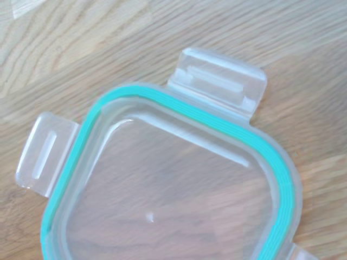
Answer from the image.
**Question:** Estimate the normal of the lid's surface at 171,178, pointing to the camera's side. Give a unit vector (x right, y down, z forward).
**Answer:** x=-0.39, y=-0.08, z=-0.92

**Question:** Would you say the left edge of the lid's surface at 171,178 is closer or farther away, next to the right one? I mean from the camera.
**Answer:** farther away

